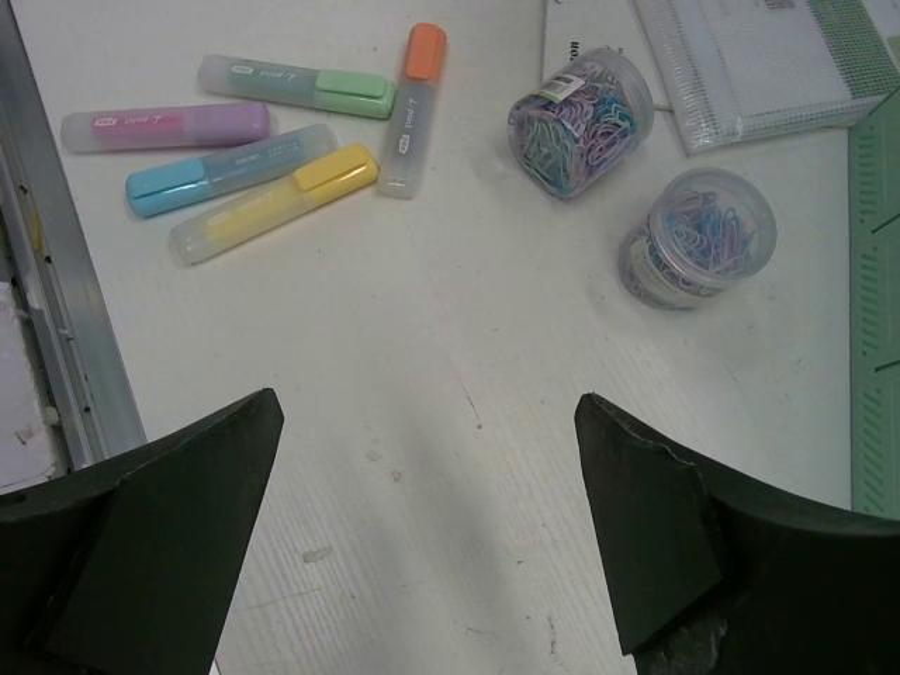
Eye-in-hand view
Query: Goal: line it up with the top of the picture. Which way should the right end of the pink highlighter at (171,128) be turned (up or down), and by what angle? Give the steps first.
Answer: Ends: right (270,121); left (59,136)
Result: Turn it down by 4 degrees
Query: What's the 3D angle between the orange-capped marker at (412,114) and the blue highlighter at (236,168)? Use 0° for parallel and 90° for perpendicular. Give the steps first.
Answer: Ends: lower (397,197); upper (429,23)
Axis, upper to lower (right, down, forward): x=-0.14, y=0.96, z=-0.25
Other ends: right (335,137); left (129,202)
Other axis, left to right: x=0.92, y=-0.35, z=0.16
Result: 60 degrees
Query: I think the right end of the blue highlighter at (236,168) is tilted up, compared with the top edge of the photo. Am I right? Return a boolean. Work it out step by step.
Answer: Ends: right (335,137); left (129,202)
Result: True
